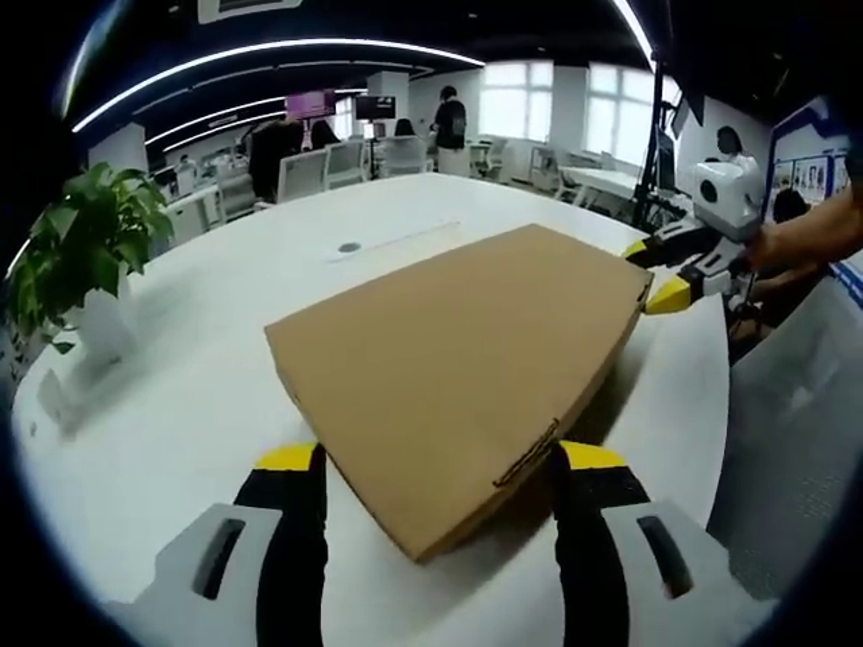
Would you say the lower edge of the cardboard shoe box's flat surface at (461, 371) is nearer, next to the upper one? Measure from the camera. yes
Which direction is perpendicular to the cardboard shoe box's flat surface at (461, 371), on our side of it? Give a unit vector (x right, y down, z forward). [-0.02, -0.77, -0.64]
